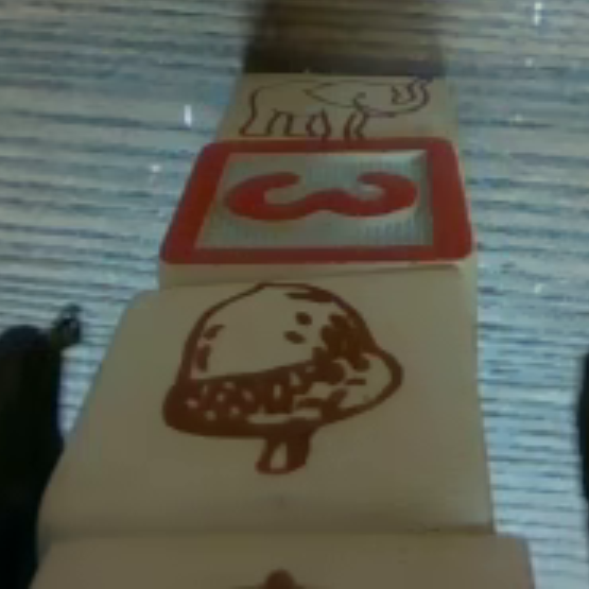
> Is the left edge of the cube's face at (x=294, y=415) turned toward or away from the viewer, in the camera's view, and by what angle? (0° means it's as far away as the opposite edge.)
Away by 7 degrees.
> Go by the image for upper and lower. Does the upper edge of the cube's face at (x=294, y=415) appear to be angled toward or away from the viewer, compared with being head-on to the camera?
Away.
